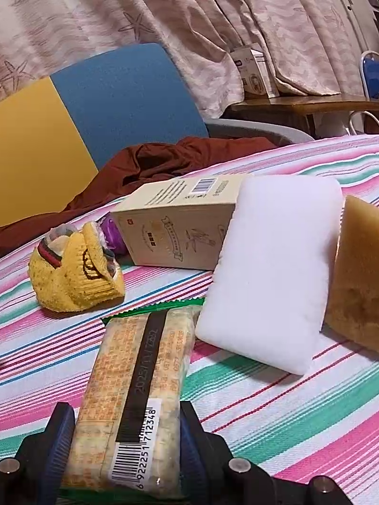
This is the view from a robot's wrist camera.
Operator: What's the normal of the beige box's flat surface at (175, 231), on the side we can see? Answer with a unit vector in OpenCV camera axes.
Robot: [-0.43, 0.53, -0.73]
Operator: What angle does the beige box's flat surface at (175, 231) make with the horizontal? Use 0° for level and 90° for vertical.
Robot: 89 degrees.
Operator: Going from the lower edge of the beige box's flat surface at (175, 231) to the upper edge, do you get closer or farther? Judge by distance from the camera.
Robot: Closer.
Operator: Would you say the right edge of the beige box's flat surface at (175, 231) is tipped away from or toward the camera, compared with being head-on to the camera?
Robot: Toward.
